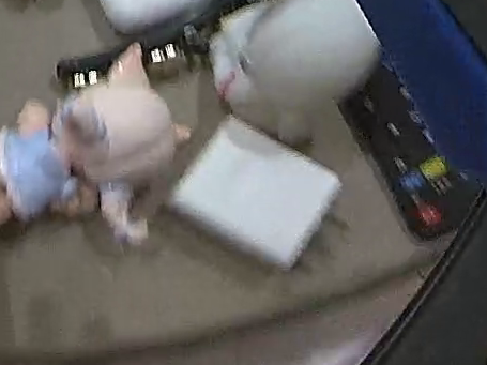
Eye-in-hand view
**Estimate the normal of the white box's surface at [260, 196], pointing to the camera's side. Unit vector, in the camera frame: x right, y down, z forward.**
[0.28, -0.16, -0.95]

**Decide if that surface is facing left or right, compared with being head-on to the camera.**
right

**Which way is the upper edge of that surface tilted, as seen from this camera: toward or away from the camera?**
away

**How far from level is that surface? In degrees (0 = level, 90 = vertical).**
2°

